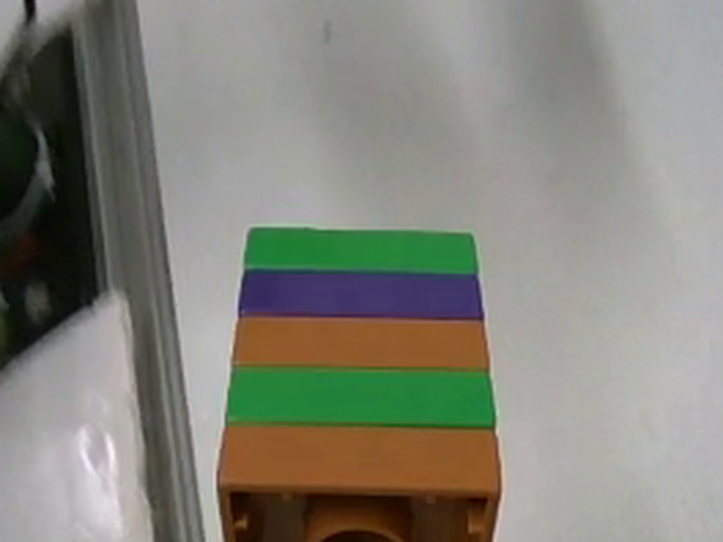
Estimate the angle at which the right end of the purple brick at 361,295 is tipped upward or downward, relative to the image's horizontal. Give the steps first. Ends: right 481,298; left 239,292
Result: down by 1 deg
